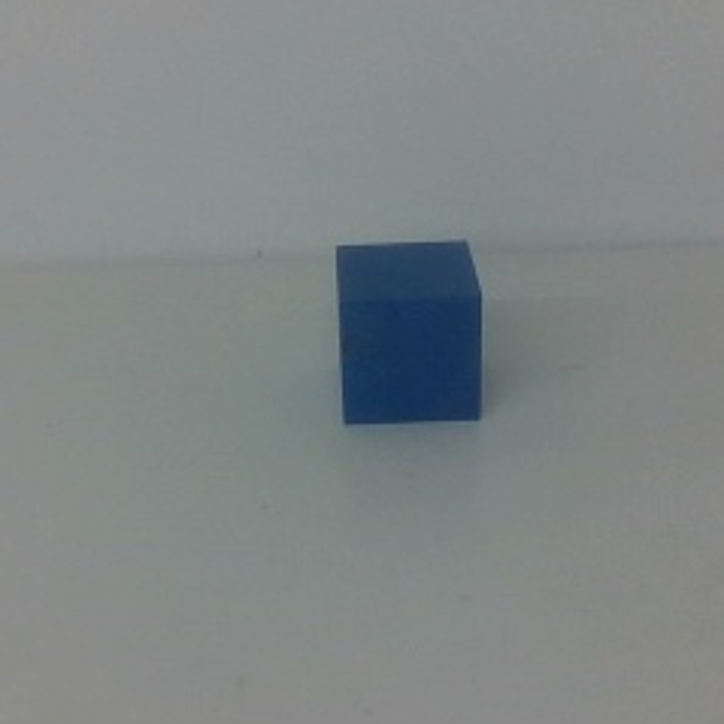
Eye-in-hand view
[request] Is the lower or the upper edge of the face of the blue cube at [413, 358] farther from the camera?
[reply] the lower edge
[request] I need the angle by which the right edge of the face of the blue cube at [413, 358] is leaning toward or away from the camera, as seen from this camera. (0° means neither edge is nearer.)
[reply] away from the camera by 2°
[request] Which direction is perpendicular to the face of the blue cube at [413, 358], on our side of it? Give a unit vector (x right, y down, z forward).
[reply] (0.00, 0.54, -0.84)
